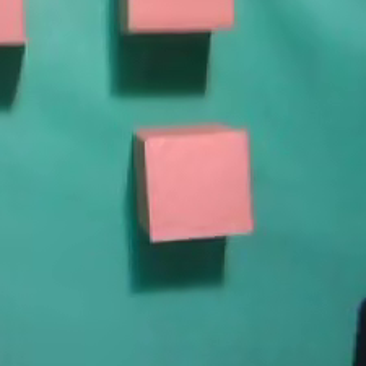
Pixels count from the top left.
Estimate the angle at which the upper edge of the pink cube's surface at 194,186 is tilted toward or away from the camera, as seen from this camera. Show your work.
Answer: Normal (right, down, forward): (0.18, 0.10, -0.98)
Result: toward the camera by 6 degrees
